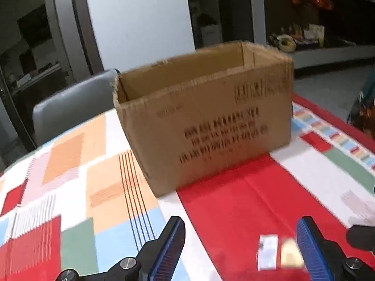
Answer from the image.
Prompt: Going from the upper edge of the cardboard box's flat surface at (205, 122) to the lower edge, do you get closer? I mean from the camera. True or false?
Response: false

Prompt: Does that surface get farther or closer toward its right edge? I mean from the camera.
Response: farther

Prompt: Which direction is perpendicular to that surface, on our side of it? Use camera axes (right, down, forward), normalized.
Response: x=0.28, y=0.52, z=-0.81

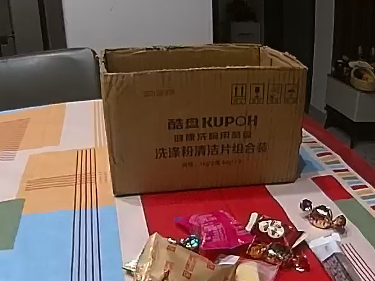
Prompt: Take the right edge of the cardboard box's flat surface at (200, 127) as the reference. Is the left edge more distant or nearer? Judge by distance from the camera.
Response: nearer

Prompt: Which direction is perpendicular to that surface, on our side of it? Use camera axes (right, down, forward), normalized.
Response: x=0.17, y=0.41, z=-0.90

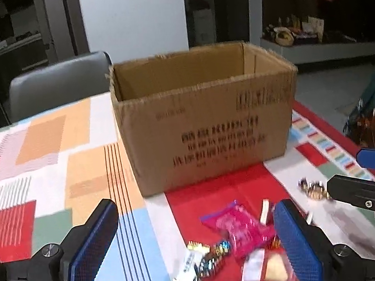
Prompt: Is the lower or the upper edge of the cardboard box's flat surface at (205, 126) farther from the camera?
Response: the lower edge

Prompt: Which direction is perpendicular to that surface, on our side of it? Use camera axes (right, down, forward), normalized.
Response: x=0.28, y=0.58, z=-0.76

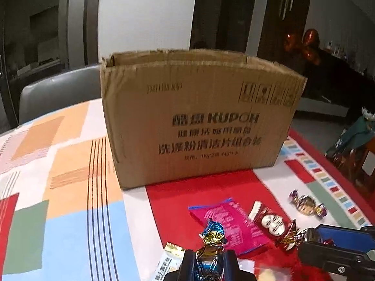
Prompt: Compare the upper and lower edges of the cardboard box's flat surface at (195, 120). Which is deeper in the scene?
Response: the lower edge

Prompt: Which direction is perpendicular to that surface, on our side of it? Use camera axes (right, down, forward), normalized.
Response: x=0.26, y=0.53, z=-0.81

